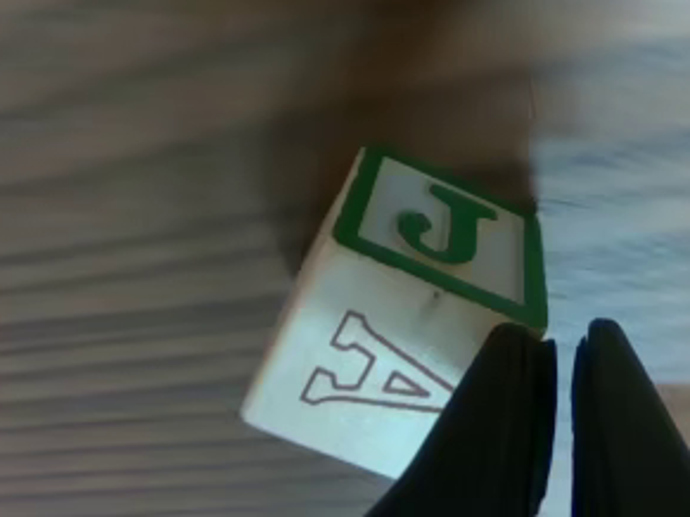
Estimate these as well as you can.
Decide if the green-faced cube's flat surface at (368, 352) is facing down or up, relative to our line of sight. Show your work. Normal (right, down, forward): [-0.23, 0.33, -0.92]
Result: Down.
